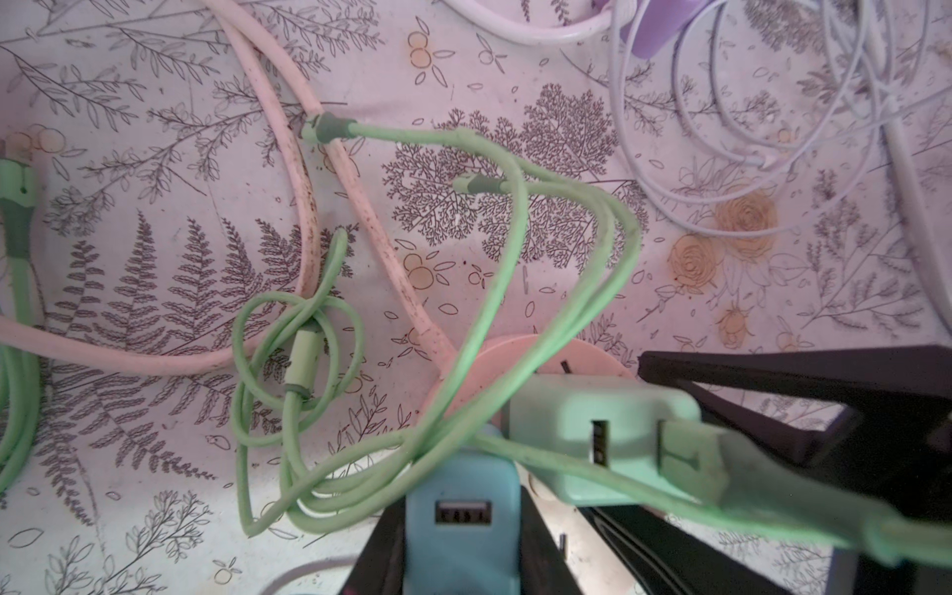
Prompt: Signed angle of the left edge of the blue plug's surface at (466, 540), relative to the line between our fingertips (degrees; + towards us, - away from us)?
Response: 0

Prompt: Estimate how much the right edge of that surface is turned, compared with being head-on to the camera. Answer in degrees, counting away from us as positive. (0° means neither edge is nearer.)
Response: 1

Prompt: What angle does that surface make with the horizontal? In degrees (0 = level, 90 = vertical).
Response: 11°

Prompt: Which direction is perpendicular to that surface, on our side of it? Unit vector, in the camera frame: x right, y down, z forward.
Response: (0.05, -0.19, -0.98)

